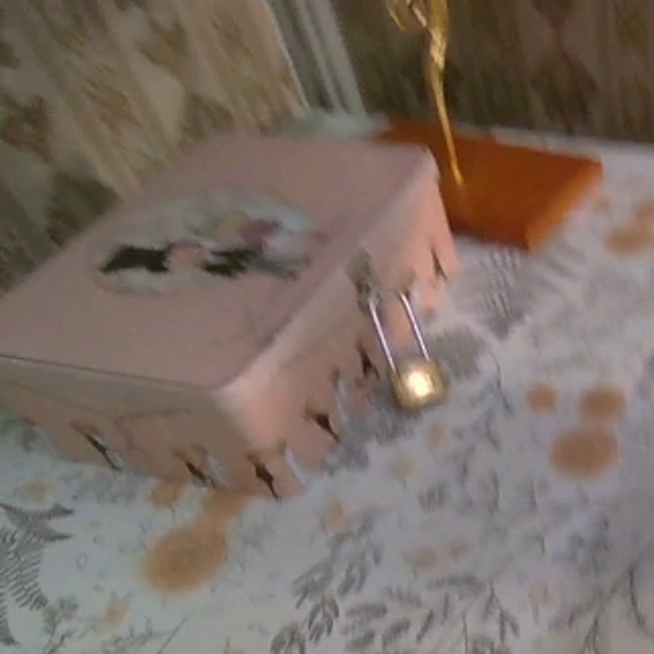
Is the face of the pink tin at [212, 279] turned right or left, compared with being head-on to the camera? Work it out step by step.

Normal (right, down, forward): (-0.30, -0.77, -0.56)
Result: left

